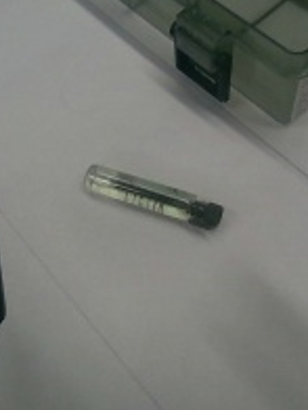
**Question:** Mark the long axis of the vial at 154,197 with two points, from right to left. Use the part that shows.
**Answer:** 220,219 and 86,174

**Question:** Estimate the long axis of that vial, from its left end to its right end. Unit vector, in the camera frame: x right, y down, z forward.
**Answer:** x=0.88, y=0.30, z=-0.36

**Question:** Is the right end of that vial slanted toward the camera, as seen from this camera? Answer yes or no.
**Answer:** Yes

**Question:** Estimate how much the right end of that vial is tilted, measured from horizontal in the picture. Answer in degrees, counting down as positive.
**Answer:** 18

